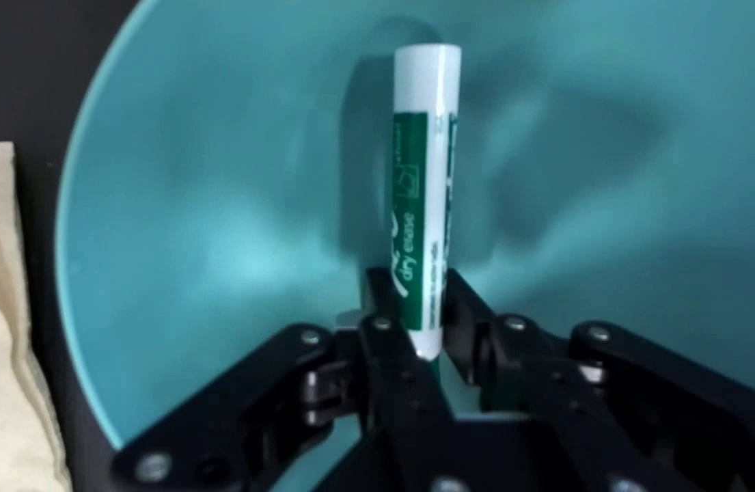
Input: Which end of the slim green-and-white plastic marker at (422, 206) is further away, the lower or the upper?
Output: Lower.
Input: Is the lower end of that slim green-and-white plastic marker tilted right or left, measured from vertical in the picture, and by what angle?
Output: 2 deg left.
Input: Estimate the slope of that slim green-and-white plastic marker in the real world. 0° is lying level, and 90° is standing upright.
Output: 2 deg.
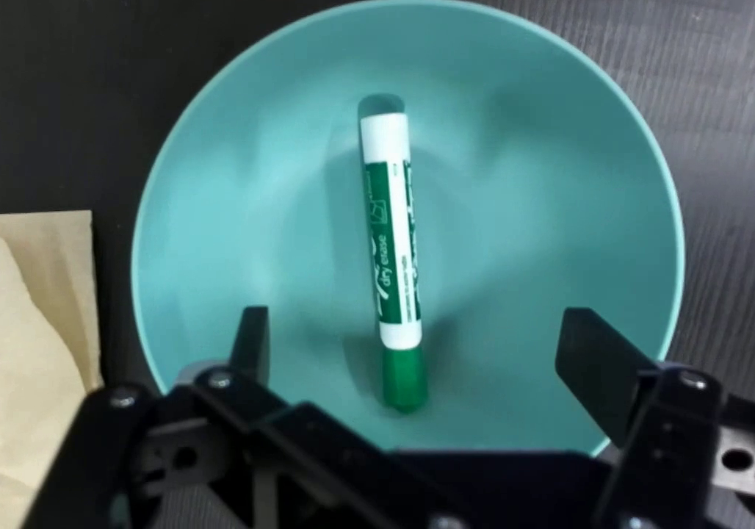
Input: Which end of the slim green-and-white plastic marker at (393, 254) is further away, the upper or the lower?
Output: Lower.
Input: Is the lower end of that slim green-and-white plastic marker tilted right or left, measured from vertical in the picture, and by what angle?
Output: 5 deg right.
